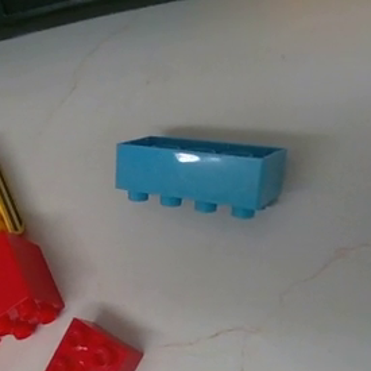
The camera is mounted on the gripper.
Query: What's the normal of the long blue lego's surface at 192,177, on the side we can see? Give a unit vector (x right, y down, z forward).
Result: [-0.42, 0.13, -0.90]
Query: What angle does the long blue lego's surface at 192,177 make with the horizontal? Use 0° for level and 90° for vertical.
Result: 28 degrees
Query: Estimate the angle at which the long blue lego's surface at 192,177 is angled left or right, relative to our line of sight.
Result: Left by 24 degrees
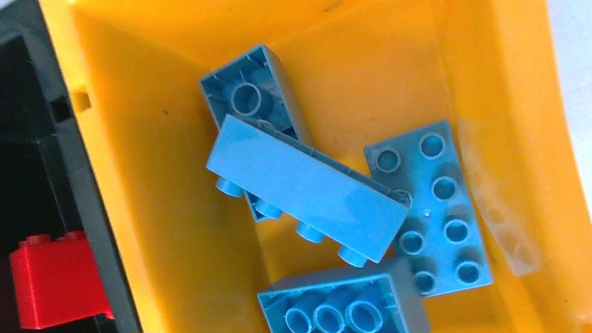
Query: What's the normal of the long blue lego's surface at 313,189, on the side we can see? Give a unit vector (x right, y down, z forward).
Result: [-0.27, 0.04, -0.96]
